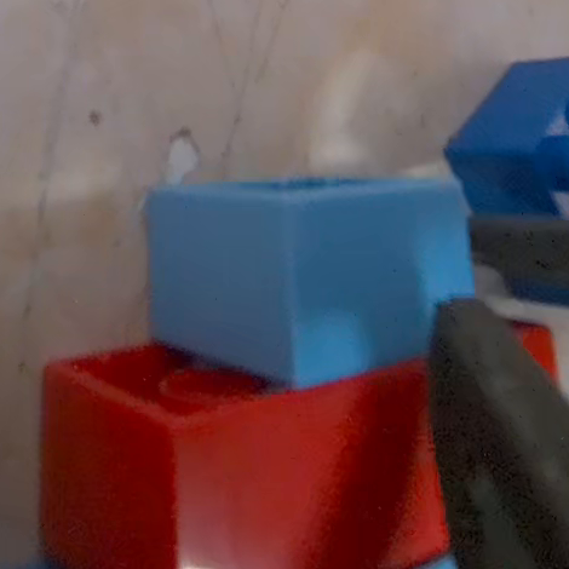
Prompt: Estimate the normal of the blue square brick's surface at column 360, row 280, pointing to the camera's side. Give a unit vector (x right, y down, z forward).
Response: x=0.63, y=0.07, z=-0.77

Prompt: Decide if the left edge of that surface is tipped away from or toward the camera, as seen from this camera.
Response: toward

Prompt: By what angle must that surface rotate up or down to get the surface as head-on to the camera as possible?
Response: turn it 4° up

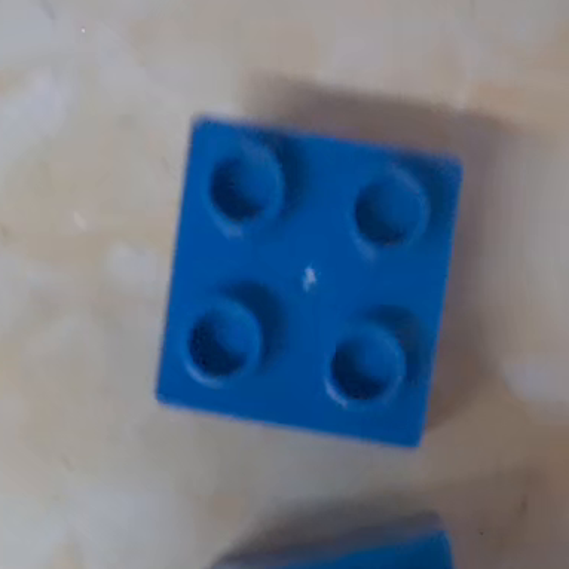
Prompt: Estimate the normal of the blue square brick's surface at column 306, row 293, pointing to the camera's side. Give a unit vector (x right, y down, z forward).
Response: x=-0.08, y=-0.03, z=-1.00

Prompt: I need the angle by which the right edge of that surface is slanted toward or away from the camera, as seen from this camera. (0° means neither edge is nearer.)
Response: 3° toward

